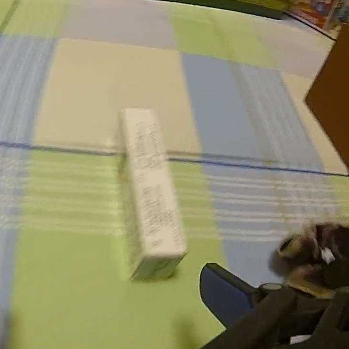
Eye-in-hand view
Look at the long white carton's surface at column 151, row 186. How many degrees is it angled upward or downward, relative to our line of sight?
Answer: 36 degrees upward
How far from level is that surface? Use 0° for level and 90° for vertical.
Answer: 6 degrees
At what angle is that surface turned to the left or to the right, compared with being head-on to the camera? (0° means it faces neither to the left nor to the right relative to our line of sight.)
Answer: 9 degrees to the right
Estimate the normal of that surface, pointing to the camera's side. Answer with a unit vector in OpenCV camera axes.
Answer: [0.18, -0.61, -0.77]
